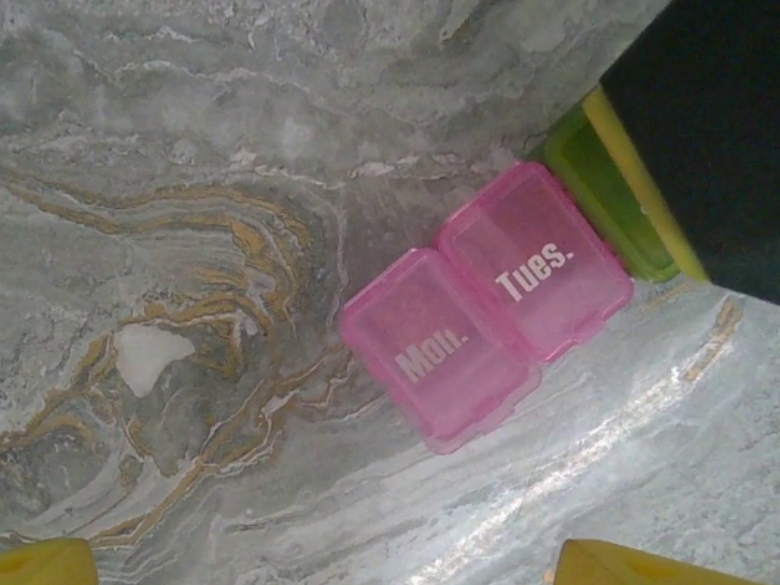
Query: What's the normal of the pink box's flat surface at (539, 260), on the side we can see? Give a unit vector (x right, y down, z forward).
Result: [0.06, 0.05, -1.00]
